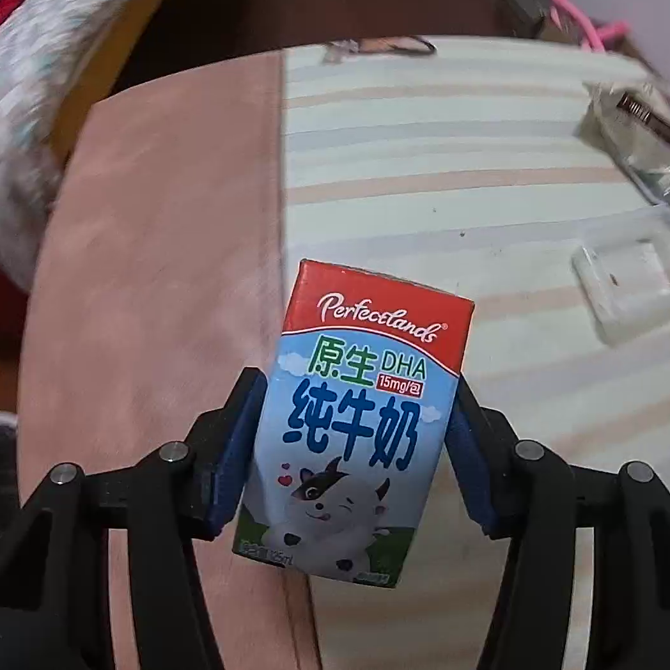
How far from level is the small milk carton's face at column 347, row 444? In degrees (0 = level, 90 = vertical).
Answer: 12°
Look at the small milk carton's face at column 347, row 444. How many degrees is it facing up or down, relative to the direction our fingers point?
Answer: 28° up
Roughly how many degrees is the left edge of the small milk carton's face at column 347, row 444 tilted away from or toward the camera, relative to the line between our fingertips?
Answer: 1° away
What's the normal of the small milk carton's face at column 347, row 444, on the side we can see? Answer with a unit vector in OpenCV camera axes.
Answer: (-0.04, -0.07, -1.00)
